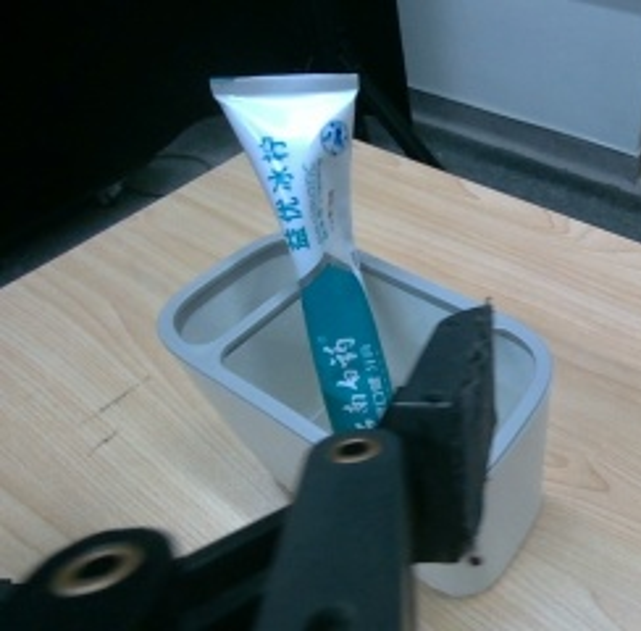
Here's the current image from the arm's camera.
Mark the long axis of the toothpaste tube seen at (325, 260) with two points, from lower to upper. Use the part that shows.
(368, 428) and (278, 75)
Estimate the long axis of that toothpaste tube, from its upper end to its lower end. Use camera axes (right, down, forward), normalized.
[0.23, 0.91, 0.34]
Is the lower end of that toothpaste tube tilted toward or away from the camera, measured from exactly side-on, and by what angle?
16° away from the camera.
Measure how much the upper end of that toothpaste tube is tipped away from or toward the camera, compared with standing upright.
24° away from the camera.
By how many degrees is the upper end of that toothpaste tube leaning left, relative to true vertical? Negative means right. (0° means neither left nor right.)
-6
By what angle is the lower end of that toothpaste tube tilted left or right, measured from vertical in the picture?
14° right.
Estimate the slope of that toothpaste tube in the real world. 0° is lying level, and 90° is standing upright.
66°.
